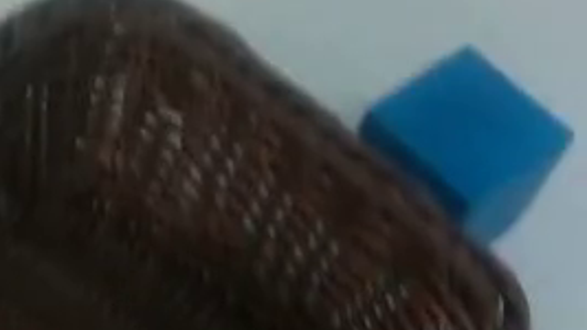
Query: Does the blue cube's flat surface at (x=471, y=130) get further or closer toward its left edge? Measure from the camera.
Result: closer
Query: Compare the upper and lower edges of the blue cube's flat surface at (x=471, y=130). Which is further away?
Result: the upper edge
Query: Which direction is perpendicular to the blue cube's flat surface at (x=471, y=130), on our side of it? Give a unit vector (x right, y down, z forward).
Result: [0.23, -0.62, -0.75]
